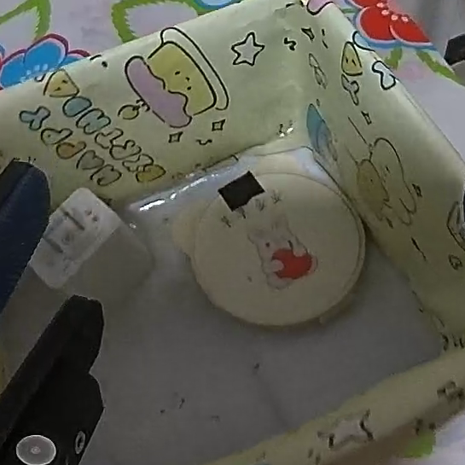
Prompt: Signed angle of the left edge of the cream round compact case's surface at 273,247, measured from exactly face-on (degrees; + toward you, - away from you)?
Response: -5

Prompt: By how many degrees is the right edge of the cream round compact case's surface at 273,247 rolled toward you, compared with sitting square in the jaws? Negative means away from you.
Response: 6

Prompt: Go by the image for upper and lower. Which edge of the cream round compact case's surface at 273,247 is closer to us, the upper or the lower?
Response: Lower

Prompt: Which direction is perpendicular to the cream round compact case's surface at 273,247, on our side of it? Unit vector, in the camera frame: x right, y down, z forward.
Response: [-0.14, -0.41, -0.90]

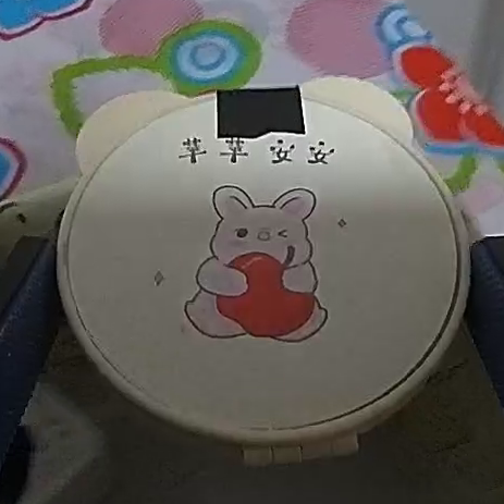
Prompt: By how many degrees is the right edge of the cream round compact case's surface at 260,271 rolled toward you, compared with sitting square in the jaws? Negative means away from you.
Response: -1

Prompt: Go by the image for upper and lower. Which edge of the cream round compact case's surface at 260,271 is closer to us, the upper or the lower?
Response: Lower

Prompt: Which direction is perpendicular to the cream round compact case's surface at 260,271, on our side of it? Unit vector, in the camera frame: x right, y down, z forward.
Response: [0.01, -0.55, -0.83]

